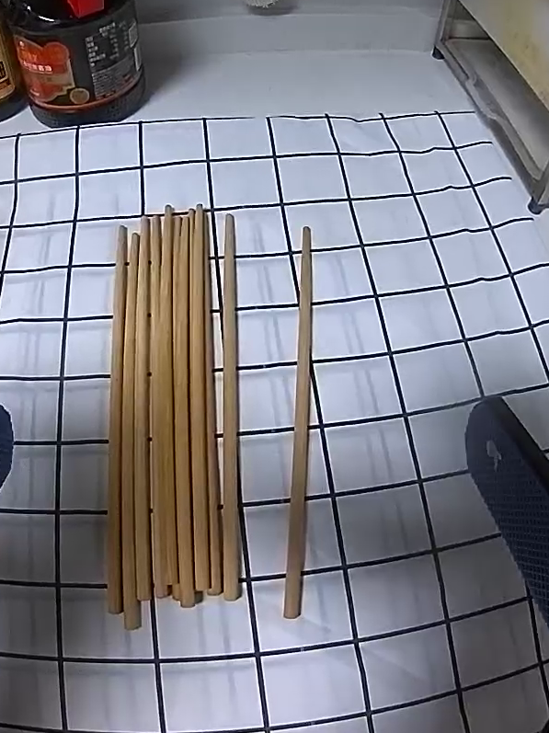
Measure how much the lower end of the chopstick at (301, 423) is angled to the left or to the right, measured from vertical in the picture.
Left by 2°.
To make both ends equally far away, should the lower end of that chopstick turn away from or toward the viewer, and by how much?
Turn it away from the viewer by 23°.
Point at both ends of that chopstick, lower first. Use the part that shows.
(291, 618) and (306, 226)
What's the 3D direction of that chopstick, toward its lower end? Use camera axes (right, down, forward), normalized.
(-0.05, 0.90, -0.44)
